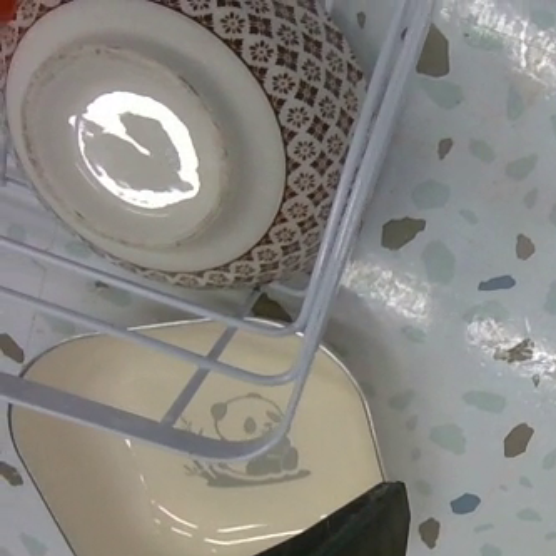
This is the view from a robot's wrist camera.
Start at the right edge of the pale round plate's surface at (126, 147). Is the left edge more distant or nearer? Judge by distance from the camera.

More distant

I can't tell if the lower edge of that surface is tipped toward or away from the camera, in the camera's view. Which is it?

Away from the camera

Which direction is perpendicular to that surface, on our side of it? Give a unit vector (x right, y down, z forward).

(-0.28, 0.28, -0.92)

